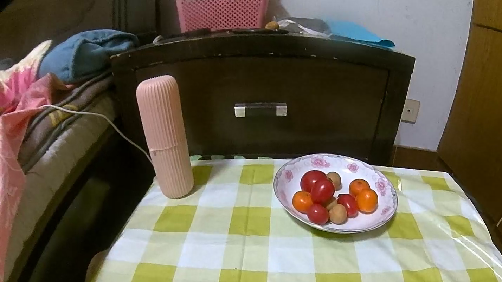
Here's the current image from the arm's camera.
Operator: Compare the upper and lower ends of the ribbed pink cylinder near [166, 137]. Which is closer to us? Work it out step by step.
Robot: Ends: upper [154, 77]; lower [181, 197]
Axis, lower to upper (right, down, forward): [-0.06, -0.90, -0.42]
Result: Upper
